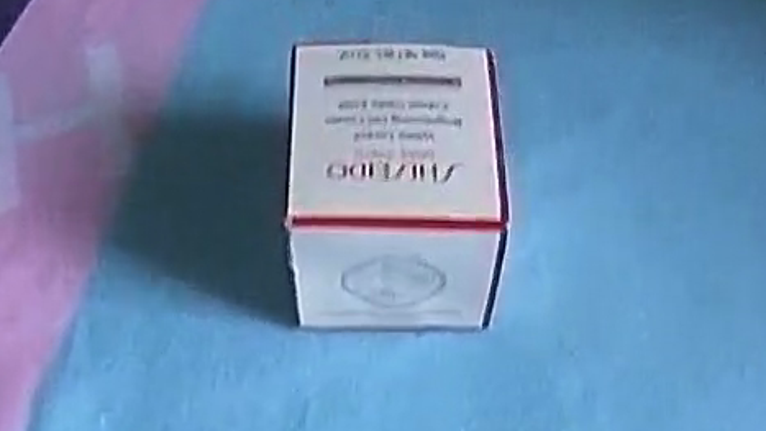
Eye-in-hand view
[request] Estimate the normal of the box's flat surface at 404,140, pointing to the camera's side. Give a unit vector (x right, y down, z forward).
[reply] [0.00, -0.54, -0.84]
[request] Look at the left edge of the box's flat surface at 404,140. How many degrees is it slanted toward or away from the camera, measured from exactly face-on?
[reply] 1 degree toward
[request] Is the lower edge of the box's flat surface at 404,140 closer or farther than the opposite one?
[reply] closer
